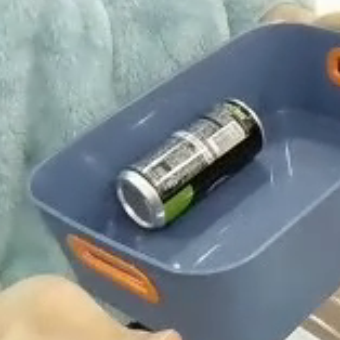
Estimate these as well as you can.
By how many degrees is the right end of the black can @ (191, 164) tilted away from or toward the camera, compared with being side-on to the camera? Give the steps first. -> Ends: right (256, 116); left (126, 213)
Axis, left to right (right, down, forward): (0.72, -0.54, 0.44)
Result: 28 degrees away from the camera
